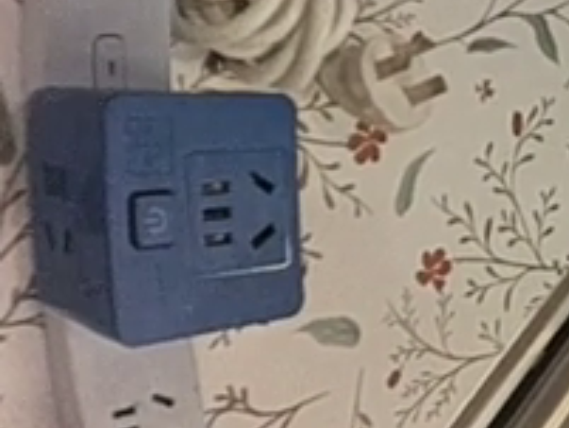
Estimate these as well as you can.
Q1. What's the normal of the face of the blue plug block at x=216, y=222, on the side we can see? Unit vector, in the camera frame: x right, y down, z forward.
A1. [0.55, 0.09, -0.83]

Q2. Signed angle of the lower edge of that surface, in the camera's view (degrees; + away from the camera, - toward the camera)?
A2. 7

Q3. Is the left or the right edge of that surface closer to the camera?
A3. The left edge

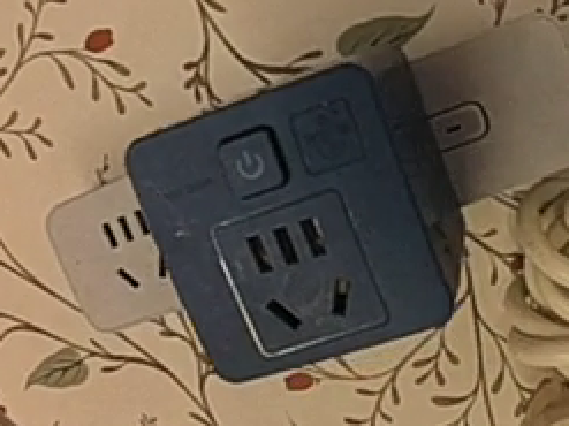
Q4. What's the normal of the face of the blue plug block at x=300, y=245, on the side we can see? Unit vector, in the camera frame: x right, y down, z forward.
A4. [-0.25, 0.26, -0.93]

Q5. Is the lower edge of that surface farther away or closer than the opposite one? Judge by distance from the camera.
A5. Farther away

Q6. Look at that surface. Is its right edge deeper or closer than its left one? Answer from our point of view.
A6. Closer

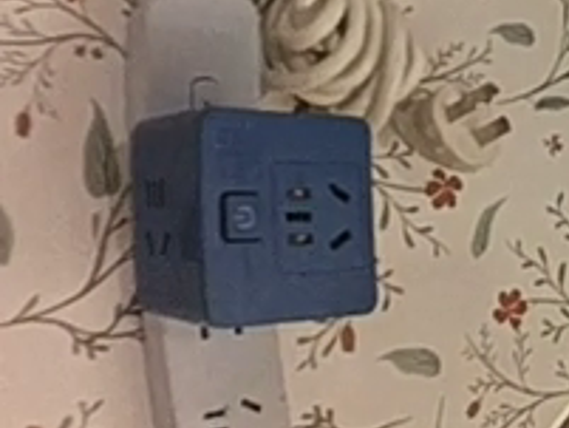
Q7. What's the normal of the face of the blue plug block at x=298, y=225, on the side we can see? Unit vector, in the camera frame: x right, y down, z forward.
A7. [0.45, 0.00, -0.89]

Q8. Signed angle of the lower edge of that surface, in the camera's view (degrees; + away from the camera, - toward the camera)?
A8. 1

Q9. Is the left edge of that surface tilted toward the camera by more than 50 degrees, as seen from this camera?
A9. No

